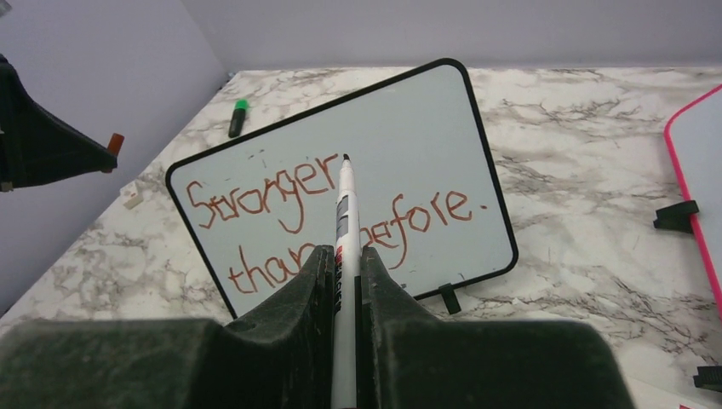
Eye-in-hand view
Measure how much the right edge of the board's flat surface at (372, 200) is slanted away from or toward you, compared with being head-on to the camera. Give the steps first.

Normal (right, down, forward): x=-0.06, y=0.25, z=-0.97
Result: toward by 2 deg

